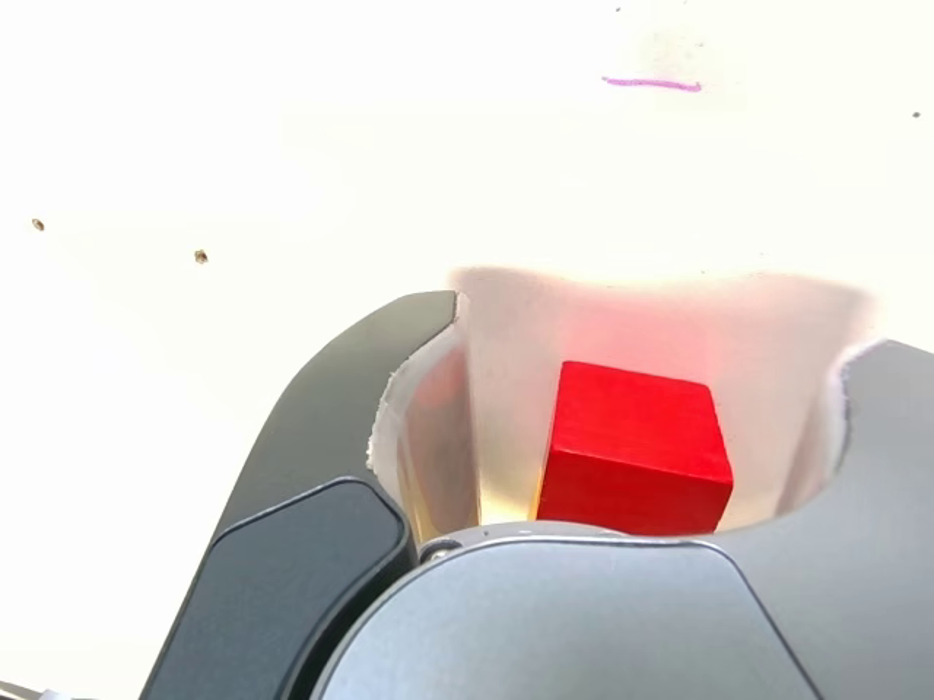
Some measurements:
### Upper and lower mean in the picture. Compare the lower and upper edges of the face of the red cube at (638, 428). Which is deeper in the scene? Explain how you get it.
Normal (right, down, forward): [0.08, -0.85, -0.53]
Result: Upper

